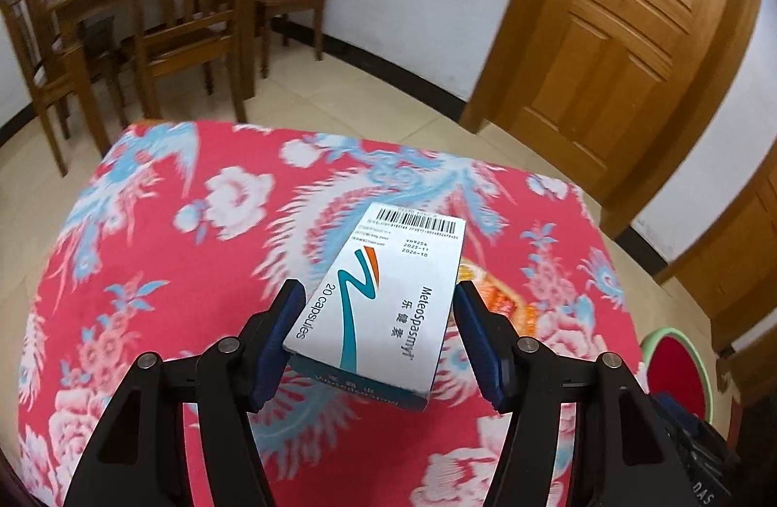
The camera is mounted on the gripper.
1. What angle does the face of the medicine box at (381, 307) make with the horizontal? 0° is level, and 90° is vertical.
16 degrees
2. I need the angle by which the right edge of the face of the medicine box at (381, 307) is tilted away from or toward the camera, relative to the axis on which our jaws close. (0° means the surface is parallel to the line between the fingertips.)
Away by 2 degrees
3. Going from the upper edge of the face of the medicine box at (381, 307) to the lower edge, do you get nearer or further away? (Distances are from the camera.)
Nearer
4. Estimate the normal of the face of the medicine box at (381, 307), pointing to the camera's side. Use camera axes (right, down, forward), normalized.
(0.06, -0.71, -0.70)
